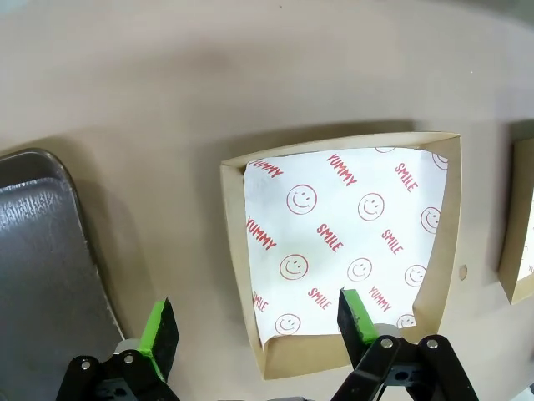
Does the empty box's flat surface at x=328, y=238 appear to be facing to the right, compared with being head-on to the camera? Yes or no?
yes
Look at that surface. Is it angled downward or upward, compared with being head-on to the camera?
downward
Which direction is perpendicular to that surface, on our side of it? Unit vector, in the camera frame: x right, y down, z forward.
(0.10, 0.26, -0.96)
